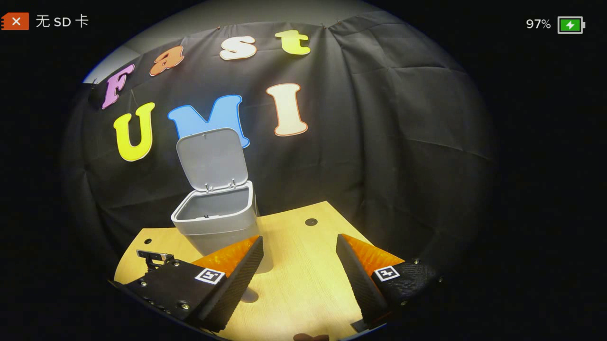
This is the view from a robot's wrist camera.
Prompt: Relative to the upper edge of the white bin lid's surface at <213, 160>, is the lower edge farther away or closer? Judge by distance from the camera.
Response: Farther away

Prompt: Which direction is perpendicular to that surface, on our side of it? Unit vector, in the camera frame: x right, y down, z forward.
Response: x=0.41, y=0.39, z=-0.82

